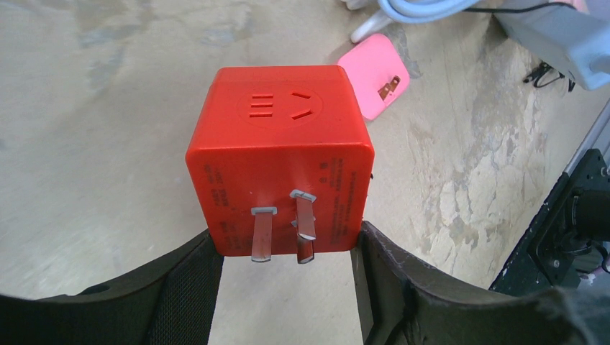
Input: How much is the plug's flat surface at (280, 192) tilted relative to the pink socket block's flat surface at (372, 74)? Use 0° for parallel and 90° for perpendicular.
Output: 43°
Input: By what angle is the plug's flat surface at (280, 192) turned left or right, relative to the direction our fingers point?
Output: 5° right
